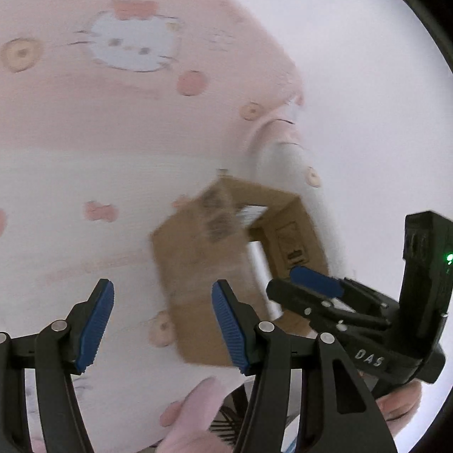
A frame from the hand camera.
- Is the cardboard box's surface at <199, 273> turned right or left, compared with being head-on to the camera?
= Left
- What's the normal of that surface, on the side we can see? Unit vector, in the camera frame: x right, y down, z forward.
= (-0.63, 0.04, -0.77)
